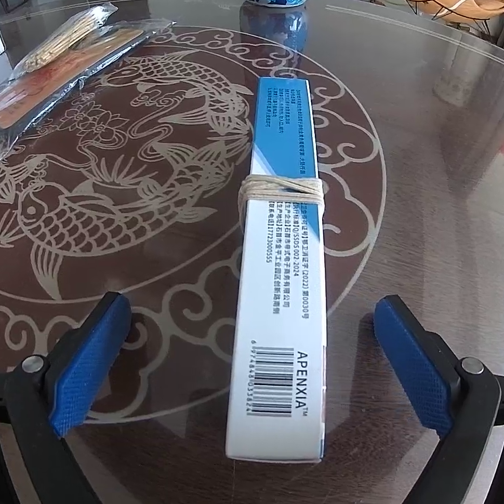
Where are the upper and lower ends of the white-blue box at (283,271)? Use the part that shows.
(284,76) and (272,463)
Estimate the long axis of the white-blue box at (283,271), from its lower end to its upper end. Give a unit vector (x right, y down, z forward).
[0.07, -0.89, 0.46]
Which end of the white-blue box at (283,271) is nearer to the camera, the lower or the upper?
Lower.
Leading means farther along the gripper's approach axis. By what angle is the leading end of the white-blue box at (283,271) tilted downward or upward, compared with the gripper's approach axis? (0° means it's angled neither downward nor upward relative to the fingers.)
40 degrees up.
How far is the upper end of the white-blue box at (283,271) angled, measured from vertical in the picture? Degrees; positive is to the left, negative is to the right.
-2
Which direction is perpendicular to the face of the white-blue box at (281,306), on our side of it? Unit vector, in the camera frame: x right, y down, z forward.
[0.01, -0.46, -0.89]
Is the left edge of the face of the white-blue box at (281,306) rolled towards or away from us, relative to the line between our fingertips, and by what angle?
0 degrees.
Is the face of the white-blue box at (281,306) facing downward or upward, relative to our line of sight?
Up.
